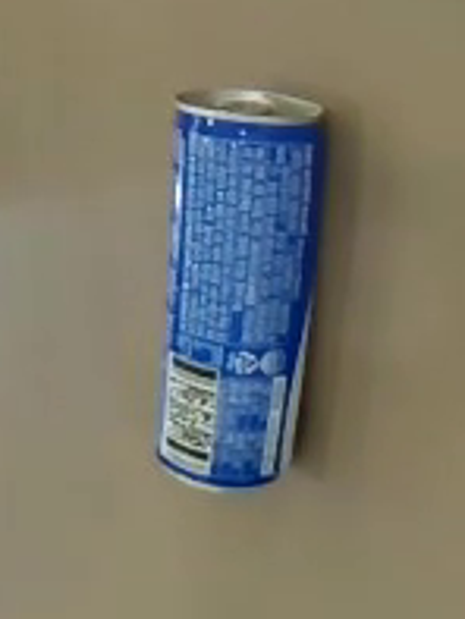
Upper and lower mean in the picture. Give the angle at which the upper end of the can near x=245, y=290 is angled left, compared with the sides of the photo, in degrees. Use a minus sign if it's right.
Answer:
-4
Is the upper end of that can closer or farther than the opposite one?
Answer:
Closer.
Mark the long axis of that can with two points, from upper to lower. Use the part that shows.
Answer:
x=255, y=91 and x=224, y=489
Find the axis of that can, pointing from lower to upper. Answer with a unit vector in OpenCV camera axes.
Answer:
(0.09, -0.94, -0.32)
